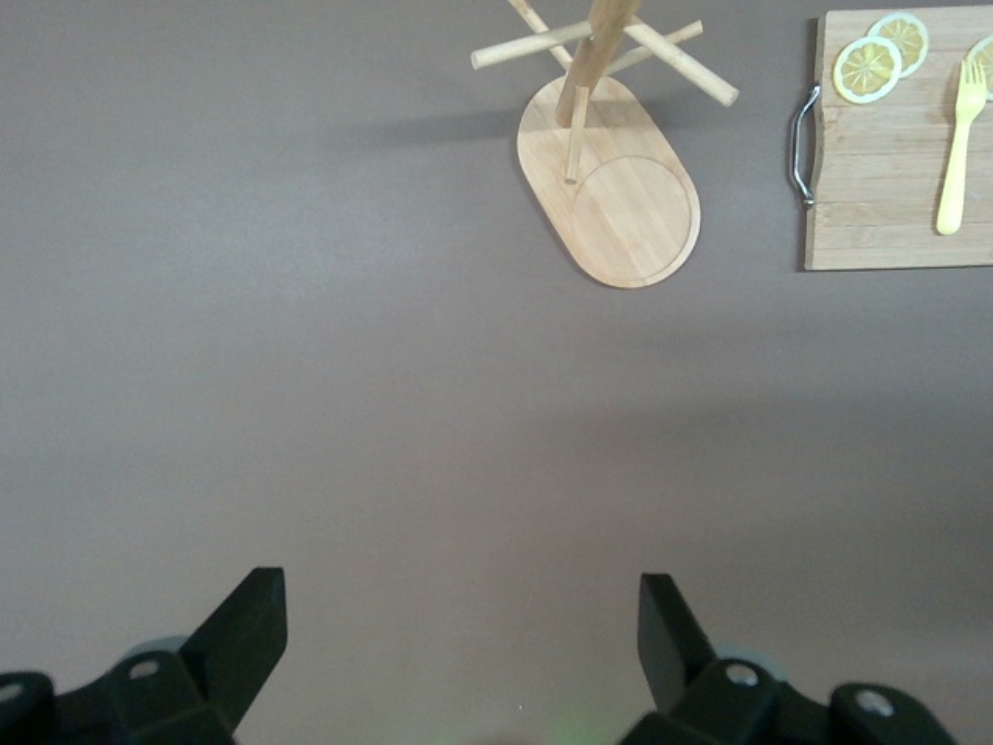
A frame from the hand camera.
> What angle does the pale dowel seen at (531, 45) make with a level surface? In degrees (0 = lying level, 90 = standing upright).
21°.
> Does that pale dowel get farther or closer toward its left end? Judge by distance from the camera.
Closer.
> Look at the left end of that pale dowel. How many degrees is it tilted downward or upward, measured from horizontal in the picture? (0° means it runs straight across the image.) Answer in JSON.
{"direction": "down", "degrees": 16}
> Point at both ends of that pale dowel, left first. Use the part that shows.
(472, 61) and (591, 28)
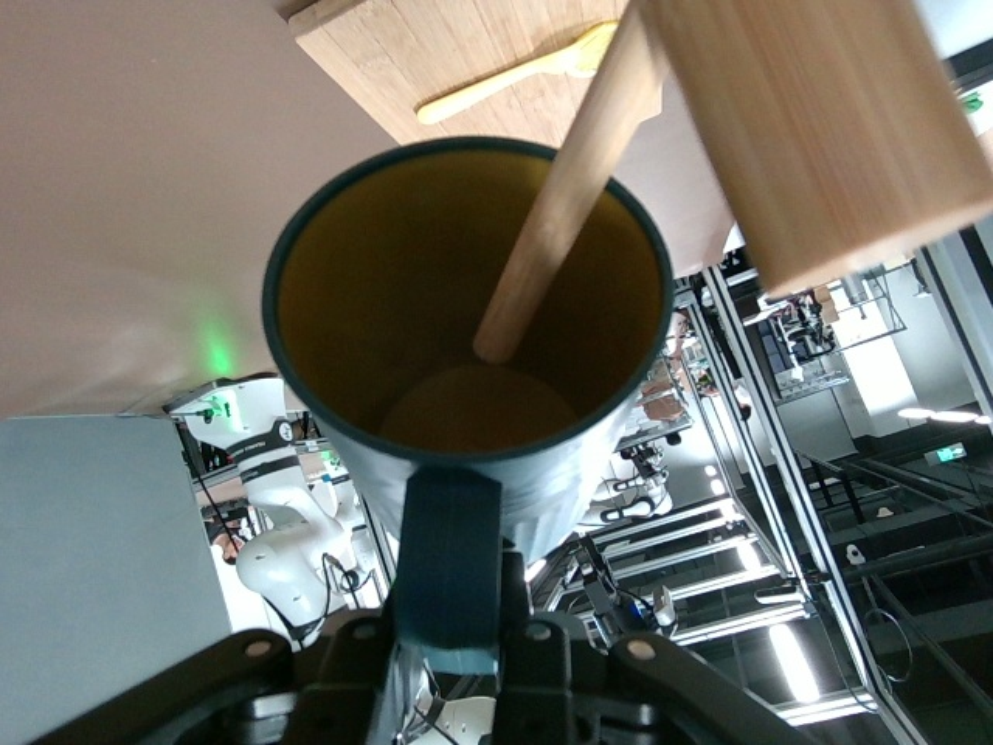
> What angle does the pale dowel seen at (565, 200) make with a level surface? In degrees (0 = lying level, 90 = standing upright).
15°.
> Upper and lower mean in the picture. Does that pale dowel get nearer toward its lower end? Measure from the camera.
No.
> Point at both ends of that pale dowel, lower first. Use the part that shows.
(485, 361) and (660, 10)
